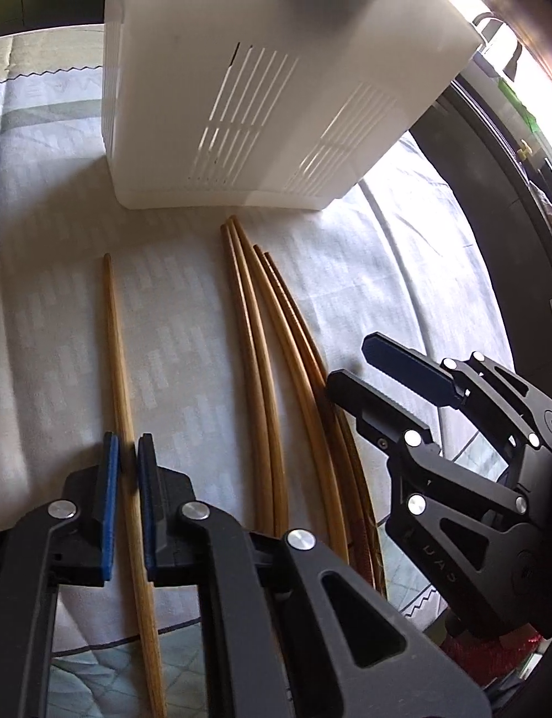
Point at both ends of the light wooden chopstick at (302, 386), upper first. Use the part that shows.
(232, 216) and (341, 564)
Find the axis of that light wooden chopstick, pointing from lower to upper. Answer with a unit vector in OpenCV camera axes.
[-0.34, -0.94, 0.06]
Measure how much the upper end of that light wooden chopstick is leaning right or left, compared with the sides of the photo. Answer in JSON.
{"direction": "left", "degrees": 17}
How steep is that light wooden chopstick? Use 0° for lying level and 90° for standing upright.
0 degrees
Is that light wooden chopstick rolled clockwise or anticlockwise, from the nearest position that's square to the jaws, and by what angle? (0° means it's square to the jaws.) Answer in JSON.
{"direction": "anticlockwise", "degrees": 19}
